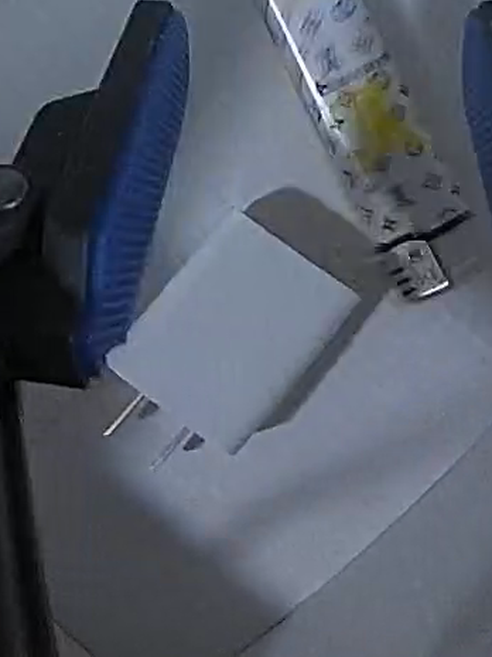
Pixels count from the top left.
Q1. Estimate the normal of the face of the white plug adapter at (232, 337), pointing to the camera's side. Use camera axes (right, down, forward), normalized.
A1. [-0.12, 0.05, -0.99]

